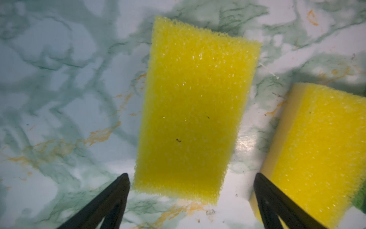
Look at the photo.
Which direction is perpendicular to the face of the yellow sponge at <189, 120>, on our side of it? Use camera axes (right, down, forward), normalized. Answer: x=-0.01, y=0.22, z=-0.98
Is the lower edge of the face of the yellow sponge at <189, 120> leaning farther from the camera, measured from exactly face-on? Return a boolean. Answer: true
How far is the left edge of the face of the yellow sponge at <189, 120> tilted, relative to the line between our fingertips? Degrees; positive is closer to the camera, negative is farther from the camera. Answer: 2
